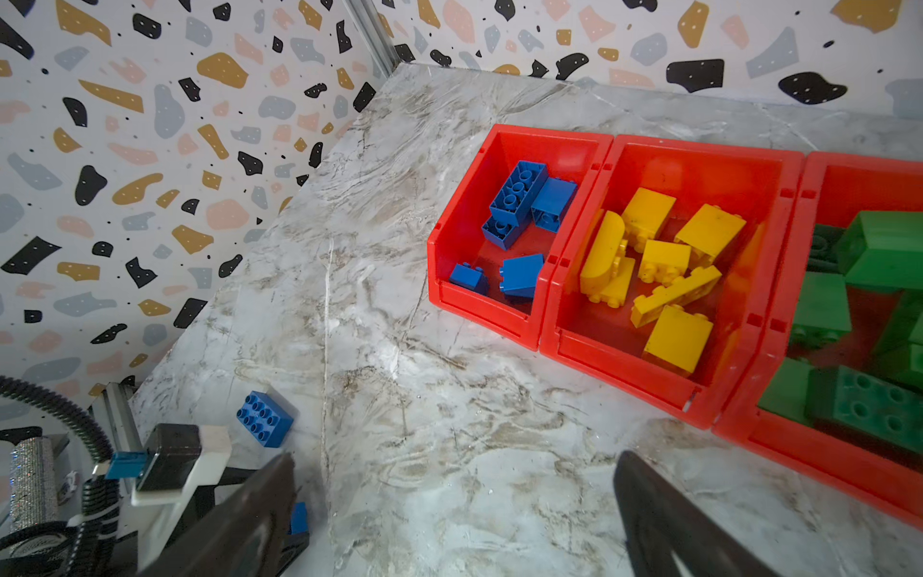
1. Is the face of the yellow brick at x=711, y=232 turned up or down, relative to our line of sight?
Up.
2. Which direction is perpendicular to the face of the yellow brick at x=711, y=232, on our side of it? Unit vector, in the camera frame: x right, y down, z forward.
x=-0.35, y=-0.44, z=-0.83
